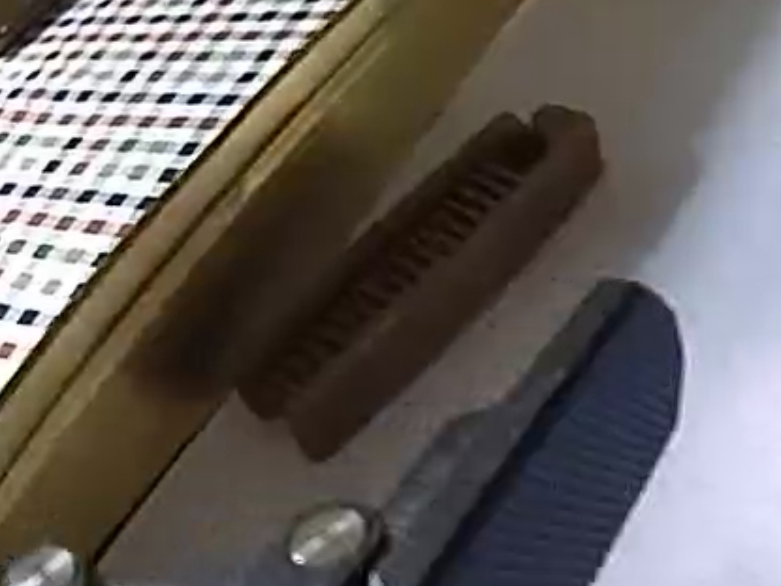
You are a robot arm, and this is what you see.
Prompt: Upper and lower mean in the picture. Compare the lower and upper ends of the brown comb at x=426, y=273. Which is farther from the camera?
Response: the upper end

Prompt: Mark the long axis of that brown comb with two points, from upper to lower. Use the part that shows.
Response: x=585, y=115 and x=275, y=435

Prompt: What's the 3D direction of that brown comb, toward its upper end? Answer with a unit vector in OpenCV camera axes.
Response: x=0.67, y=-0.65, z=0.37

